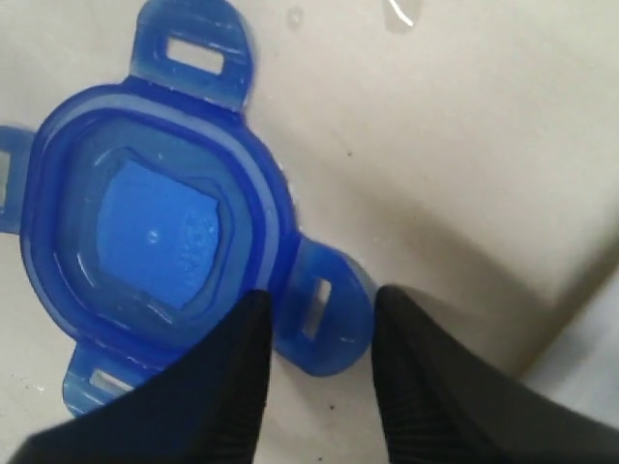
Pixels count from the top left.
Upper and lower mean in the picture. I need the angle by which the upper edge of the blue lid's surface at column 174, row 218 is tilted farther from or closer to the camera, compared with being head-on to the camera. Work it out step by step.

Normal (right, down, forward): x=-0.26, y=0.22, z=-0.94
Result: Closer to the camera by 13°.

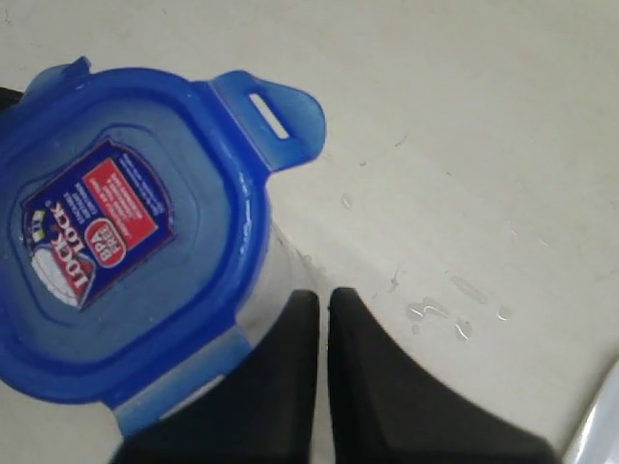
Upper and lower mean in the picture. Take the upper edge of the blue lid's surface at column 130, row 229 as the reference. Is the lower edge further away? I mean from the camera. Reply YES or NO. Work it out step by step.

Normal (right, down, forward): x=-0.19, y=-0.11, z=-0.98
Result: NO

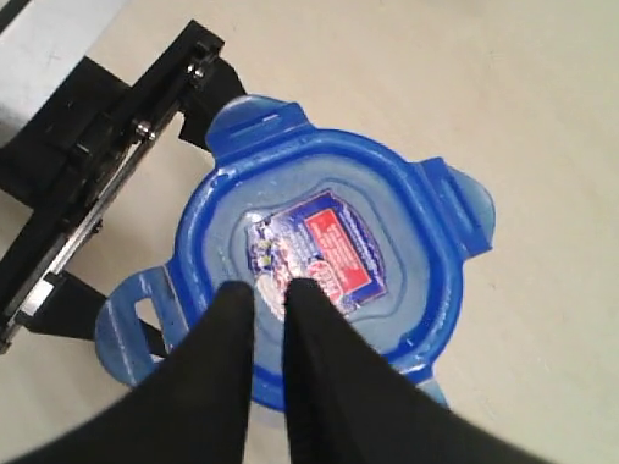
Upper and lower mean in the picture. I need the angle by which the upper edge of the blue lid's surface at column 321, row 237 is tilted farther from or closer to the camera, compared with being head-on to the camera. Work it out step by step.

Normal (right, down, forward): x=0.12, y=-0.29, z=-0.95
Result: Farther from the camera by 17°.

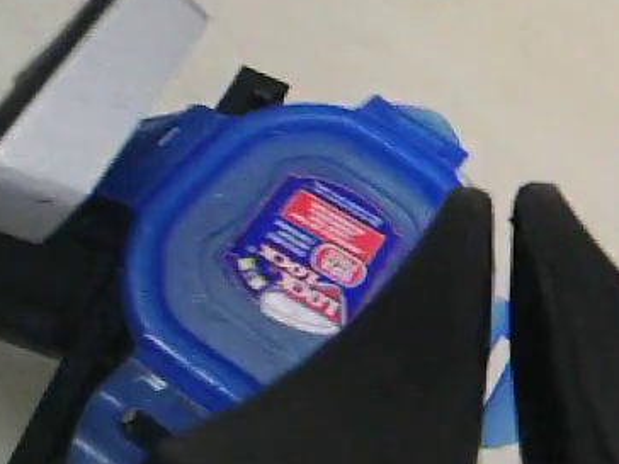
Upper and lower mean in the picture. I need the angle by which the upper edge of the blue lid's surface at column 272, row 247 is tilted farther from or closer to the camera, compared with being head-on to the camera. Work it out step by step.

Normal (right, down, forward): x=0.03, y=-0.43, z=-0.90
Result: Farther from the camera by 25°.

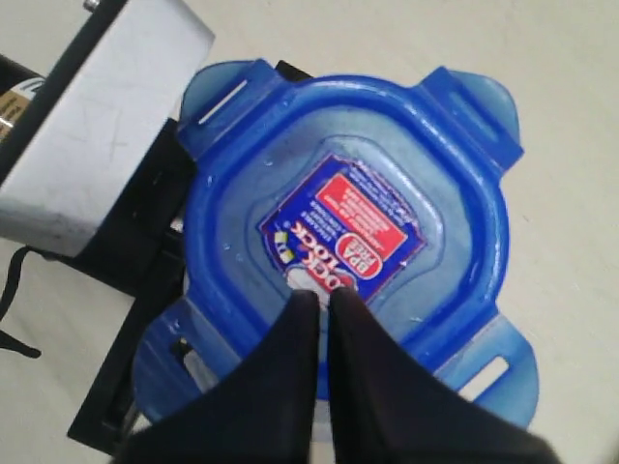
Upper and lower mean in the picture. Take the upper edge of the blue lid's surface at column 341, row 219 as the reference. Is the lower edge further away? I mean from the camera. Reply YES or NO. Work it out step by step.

Normal (right, down, forward): x=-0.02, y=-0.14, z=-0.99
Result: NO

